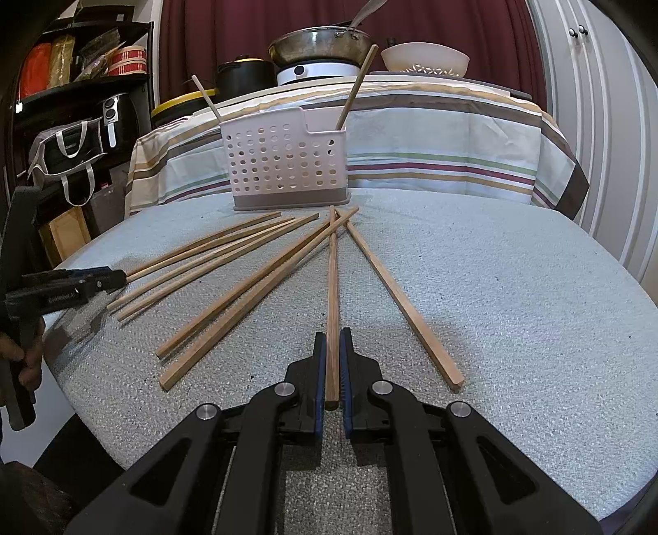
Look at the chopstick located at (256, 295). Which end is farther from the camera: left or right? The right end.
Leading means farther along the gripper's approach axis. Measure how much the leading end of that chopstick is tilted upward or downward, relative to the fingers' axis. Upward by 21 deg.
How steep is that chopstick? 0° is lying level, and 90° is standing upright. 0 deg.
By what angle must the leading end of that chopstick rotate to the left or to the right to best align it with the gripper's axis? Turn it to the left by 28 deg.
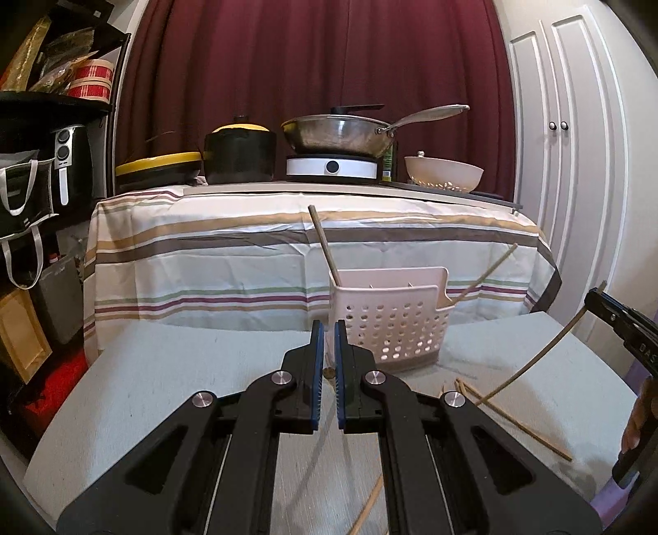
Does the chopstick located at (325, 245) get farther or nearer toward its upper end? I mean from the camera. Nearer.
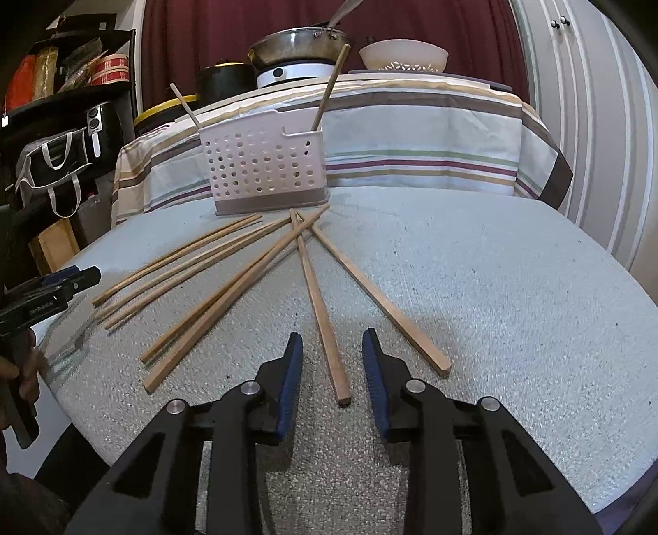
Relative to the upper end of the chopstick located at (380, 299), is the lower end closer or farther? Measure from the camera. Closer.
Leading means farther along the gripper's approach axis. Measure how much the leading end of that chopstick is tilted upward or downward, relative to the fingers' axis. Upward by 17 deg.
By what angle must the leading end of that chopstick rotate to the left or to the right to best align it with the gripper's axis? Turn it to the right by 23 deg.
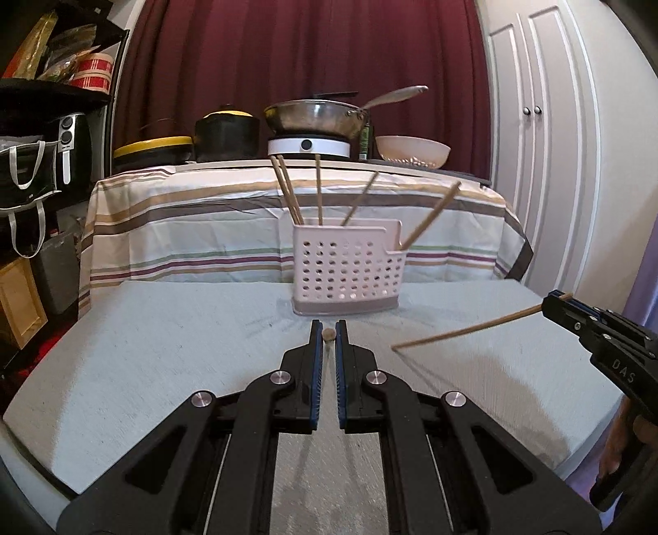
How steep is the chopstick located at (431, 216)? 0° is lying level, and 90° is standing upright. 57 deg.
